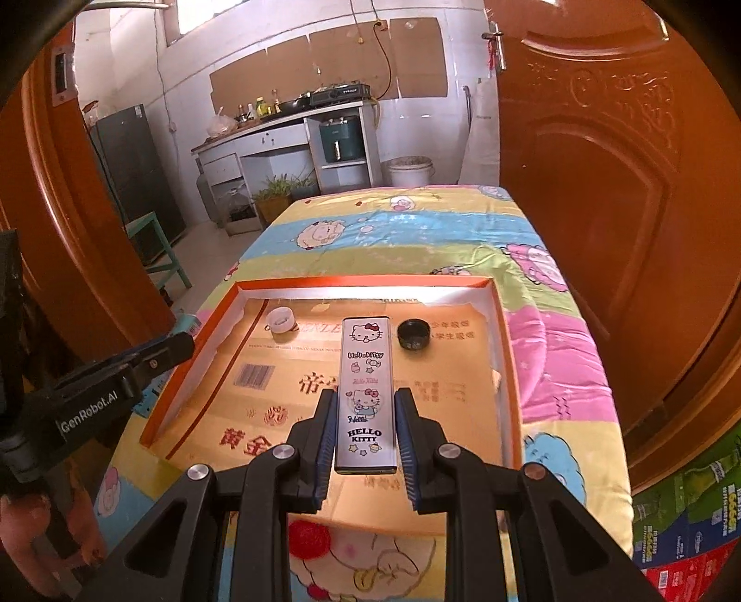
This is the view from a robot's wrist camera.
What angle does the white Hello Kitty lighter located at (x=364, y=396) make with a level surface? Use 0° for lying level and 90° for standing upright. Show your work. Ends: upper (x=363, y=316); lower (x=365, y=475)
Axis, lower to upper (right, down, forward): (-0.02, -0.74, 0.67)
Up: (-0.14, -0.75, -0.64)
Result: 8°
